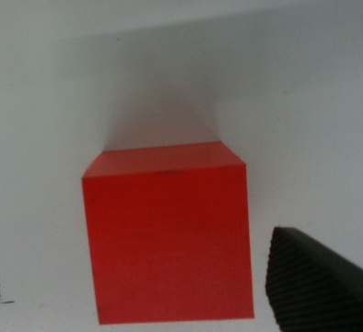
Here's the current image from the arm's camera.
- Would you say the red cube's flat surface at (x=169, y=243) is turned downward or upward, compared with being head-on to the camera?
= down
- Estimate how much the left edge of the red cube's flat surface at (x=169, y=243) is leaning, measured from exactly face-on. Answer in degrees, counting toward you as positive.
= 5
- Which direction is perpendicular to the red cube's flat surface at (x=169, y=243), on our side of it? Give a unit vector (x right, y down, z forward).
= x=0.11, y=0.14, z=-0.98
